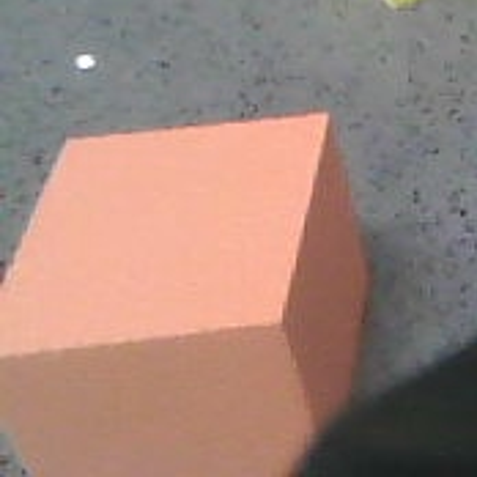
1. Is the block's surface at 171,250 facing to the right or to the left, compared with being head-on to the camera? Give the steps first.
Normal (right, down, forward): x=-0.24, y=-0.67, z=-0.70
Result: To the left
